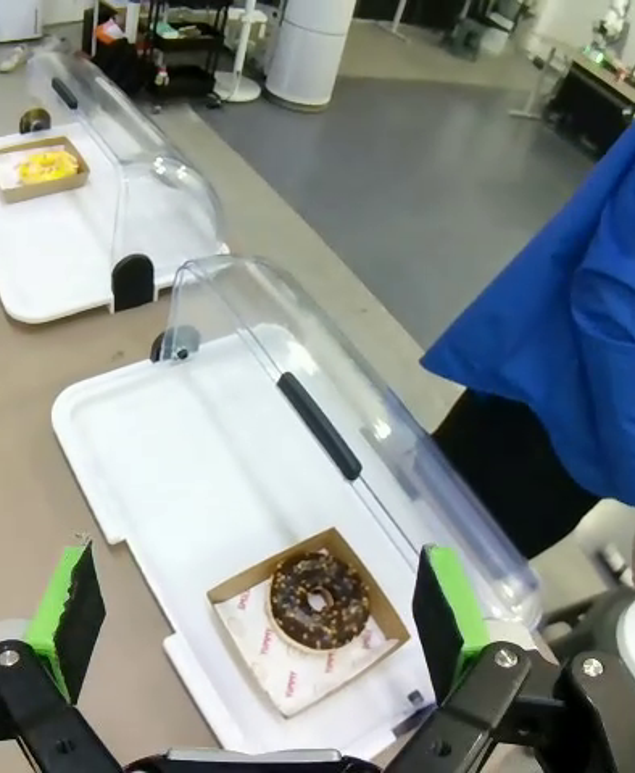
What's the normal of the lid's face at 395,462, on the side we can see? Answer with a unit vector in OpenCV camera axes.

x=0.44, y=-0.66, z=-0.61

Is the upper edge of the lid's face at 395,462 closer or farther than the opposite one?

Farther

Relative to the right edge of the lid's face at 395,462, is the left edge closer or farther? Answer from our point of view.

Closer

